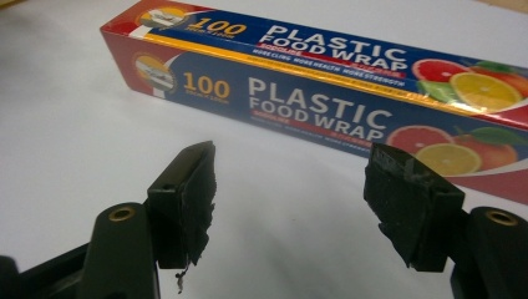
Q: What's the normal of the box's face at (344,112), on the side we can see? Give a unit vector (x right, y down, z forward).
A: (-0.37, 0.73, -0.58)
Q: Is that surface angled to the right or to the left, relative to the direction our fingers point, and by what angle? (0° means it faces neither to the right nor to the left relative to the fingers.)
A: 25 degrees left
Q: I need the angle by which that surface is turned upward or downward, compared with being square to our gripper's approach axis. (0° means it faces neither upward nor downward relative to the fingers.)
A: 34 degrees down
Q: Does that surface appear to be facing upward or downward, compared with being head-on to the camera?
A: down
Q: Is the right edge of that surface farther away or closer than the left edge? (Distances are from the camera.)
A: closer
